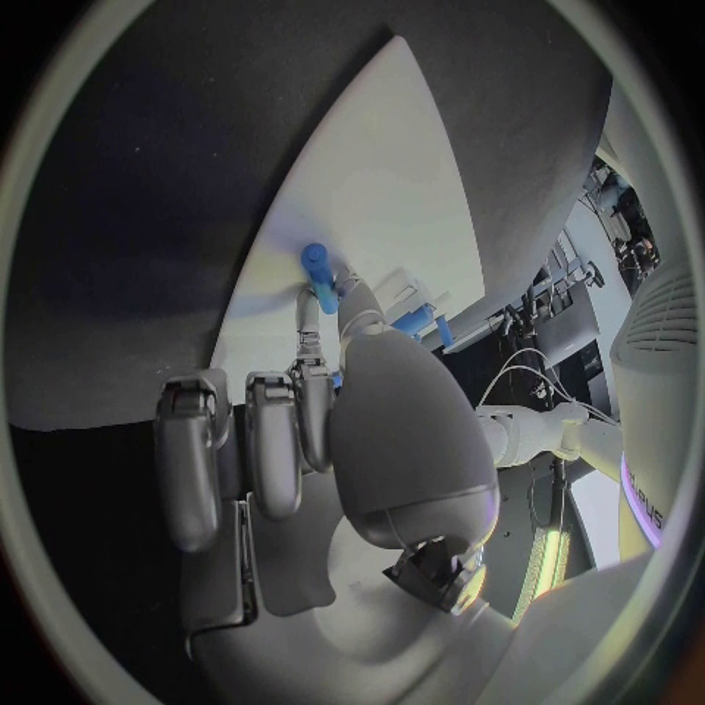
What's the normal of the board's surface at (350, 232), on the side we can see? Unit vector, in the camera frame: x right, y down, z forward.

(0.34, 0.91, -0.25)

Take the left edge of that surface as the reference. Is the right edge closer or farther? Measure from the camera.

Farther.

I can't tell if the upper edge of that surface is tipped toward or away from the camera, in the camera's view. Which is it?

Toward.

